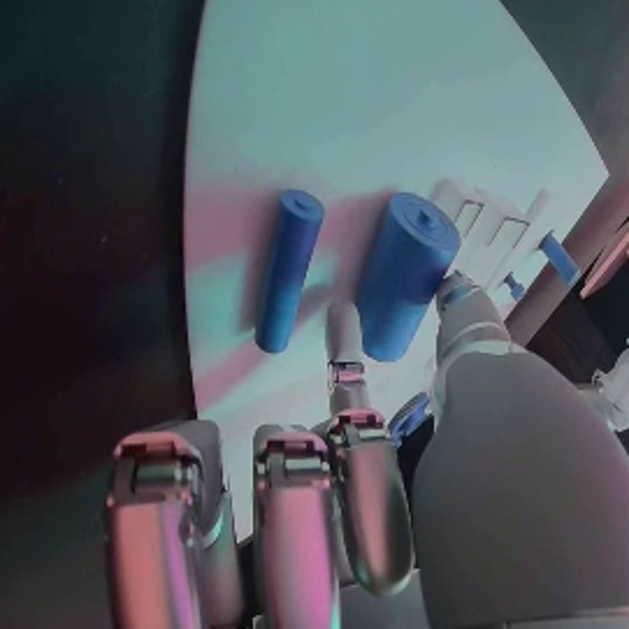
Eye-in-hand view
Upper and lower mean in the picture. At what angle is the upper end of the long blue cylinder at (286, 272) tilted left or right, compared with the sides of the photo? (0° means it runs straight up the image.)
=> Right by 12°.
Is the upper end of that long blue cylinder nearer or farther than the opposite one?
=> Nearer.
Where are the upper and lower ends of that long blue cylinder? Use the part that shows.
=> (305, 193) and (271, 352)
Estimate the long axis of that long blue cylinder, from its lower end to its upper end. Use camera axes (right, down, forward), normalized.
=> [0.25, -0.73, -0.64]
